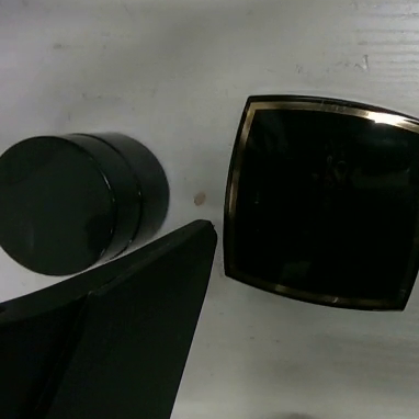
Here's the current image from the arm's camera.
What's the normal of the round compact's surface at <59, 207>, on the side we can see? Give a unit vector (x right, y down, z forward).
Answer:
x=-0.39, y=0.18, z=-0.90
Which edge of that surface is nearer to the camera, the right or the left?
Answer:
right
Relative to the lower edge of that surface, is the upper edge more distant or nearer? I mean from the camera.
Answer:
nearer
